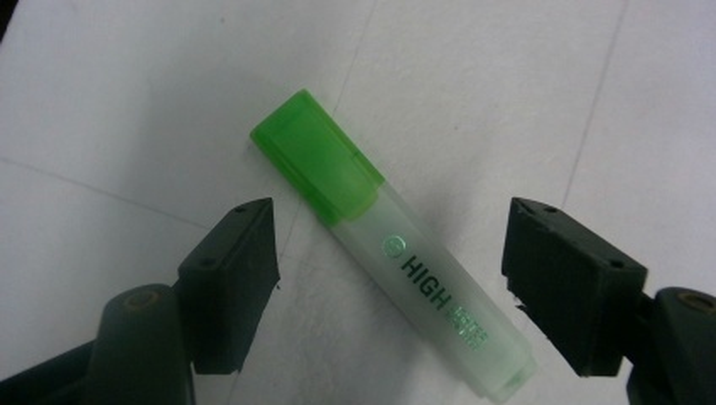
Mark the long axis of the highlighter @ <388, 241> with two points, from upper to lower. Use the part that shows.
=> <272, 112> and <520, 387>
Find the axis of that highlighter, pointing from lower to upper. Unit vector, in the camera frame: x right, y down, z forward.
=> (-0.67, -0.74, -0.06)
